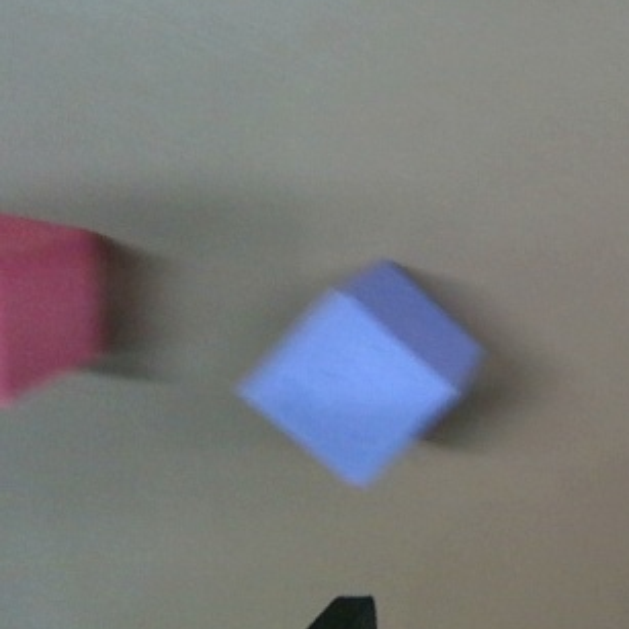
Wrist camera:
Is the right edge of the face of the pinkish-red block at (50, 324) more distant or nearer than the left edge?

More distant.

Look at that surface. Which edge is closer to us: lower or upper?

Upper.

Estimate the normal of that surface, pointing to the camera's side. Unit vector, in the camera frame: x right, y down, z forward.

(0.93, 0.16, -0.32)

